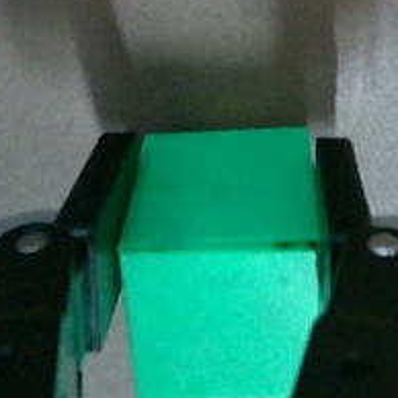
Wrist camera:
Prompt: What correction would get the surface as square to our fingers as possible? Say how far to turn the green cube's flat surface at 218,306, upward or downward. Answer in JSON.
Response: {"turn": "up", "degrees": 3}

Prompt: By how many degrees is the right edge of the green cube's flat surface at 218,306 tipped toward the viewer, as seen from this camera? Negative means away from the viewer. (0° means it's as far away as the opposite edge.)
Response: 2

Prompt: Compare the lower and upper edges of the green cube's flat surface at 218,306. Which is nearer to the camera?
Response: Upper.

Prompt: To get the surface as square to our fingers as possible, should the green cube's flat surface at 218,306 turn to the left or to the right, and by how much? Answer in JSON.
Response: {"turn": "left", "degrees": 2}

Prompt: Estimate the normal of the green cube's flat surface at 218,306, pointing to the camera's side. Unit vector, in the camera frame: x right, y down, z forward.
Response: x=-0.05, y=0.47, z=-0.88

